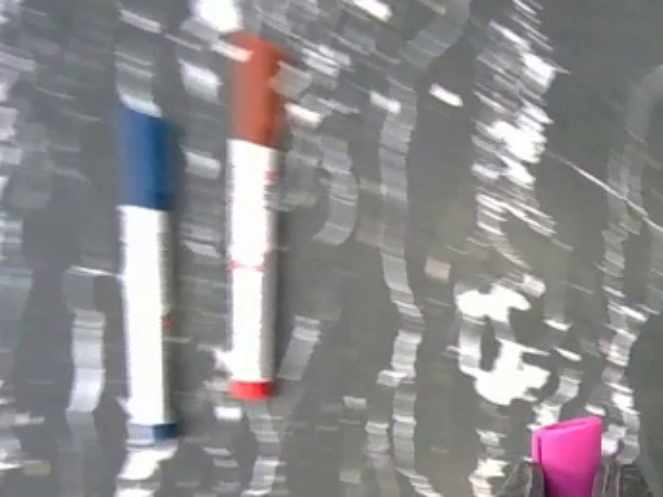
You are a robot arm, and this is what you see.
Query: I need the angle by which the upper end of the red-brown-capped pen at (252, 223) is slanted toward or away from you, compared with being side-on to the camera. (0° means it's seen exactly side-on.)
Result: 4 degrees away
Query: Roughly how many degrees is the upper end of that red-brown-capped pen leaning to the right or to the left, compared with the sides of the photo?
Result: 1 degree right
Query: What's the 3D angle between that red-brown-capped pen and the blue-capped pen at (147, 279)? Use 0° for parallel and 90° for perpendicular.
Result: 2 degrees
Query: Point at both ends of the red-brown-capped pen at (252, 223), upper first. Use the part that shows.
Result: (257, 35) and (249, 397)
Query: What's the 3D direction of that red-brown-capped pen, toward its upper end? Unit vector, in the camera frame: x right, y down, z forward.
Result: [0.06, -1.00, 0.04]
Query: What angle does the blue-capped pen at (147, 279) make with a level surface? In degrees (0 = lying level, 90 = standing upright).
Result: 2 degrees
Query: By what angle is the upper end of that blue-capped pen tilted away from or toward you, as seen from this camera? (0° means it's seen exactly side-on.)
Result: 3 degrees toward
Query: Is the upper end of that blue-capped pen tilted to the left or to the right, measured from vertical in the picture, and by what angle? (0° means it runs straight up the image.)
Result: 0 degrees
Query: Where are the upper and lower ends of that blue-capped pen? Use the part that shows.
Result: (146, 108) and (148, 442)
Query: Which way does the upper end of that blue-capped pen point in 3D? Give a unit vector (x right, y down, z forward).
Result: [0.06, -1.00, 0.00]
